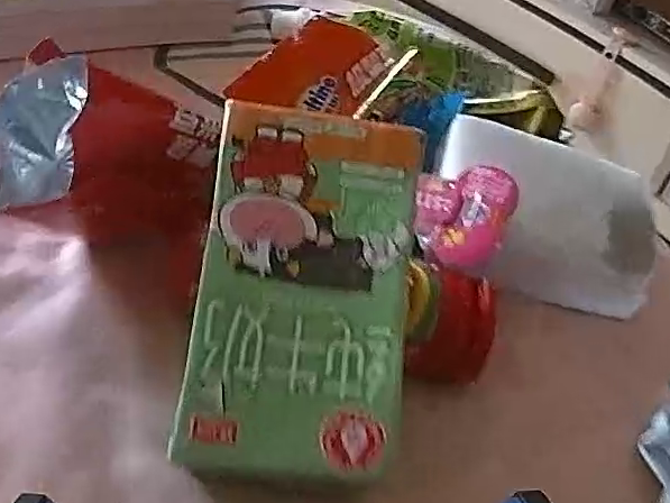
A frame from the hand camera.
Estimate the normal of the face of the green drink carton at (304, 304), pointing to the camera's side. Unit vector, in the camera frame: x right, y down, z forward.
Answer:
[0.20, -0.33, -0.92]
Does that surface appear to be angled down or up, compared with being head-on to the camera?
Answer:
Up.
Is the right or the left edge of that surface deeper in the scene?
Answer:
The right edge.
